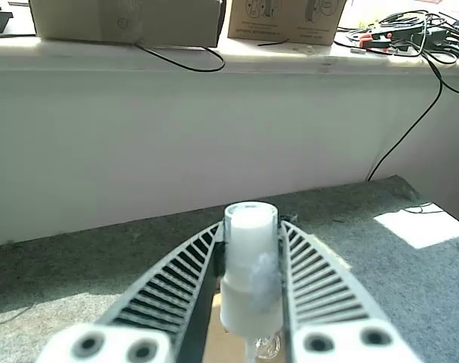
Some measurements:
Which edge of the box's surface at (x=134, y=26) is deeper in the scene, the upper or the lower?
Lower

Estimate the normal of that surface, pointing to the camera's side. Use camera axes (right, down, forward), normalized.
(0.19, 0.66, -0.73)

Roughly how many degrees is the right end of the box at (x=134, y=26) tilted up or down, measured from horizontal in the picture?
Down by 3 deg

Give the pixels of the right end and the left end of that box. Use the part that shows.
(x=223, y=31) and (x=32, y=22)

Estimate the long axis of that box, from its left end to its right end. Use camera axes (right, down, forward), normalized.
(0.98, -0.05, 0.20)

